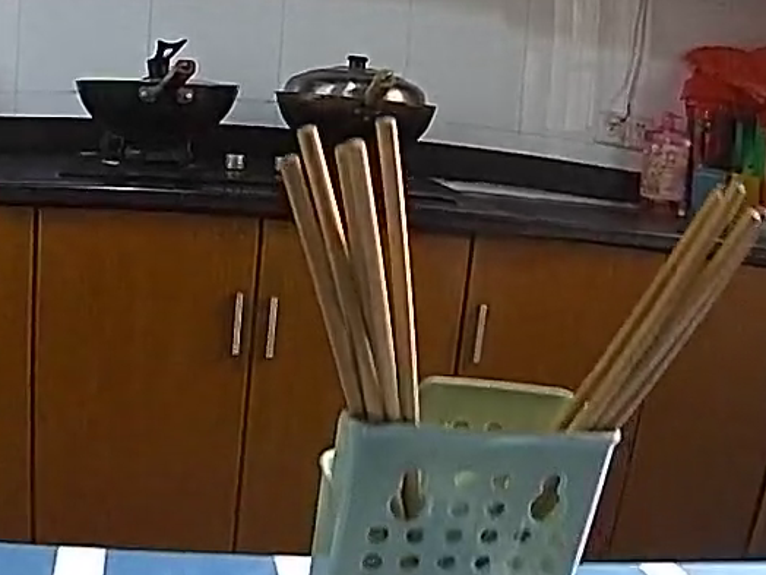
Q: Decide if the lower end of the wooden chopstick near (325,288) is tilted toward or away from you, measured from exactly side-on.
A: away
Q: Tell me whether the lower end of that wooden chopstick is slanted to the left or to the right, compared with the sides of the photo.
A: right
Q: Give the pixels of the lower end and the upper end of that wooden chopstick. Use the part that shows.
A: (360,419) and (288,157)
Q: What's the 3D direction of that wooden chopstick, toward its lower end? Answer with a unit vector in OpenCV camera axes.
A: x=0.20, y=0.86, z=0.47
